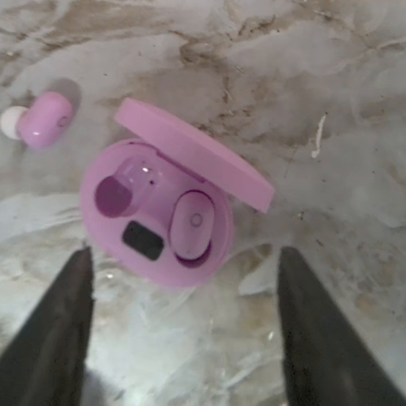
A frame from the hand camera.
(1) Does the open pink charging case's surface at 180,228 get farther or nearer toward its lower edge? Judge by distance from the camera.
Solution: farther
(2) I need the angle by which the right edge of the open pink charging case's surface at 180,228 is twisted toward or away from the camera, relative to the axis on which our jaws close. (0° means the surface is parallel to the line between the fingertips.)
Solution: 1 degree toward
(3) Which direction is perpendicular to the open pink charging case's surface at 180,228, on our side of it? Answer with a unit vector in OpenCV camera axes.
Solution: x=0.04, y=0.34, z=-0.94
